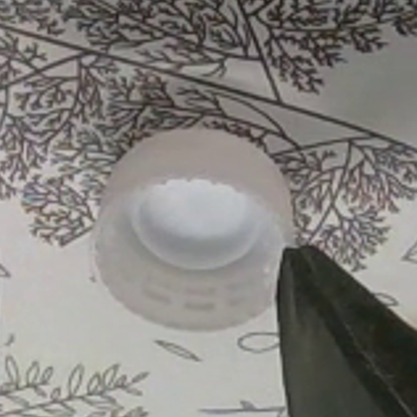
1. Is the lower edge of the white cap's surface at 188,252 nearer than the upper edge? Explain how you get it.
Normal (right, down, forward): (-0.11, 0.45, -0.88)
Result: Nope.
